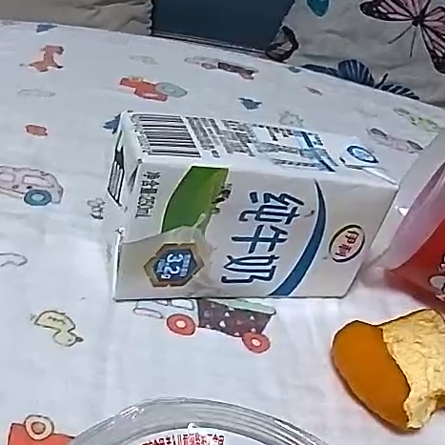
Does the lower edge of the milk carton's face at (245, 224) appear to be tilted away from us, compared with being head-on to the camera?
Yes
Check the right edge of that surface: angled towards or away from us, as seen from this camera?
Away
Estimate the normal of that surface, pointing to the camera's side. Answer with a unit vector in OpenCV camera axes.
[0.28, 0.60, -0.75]
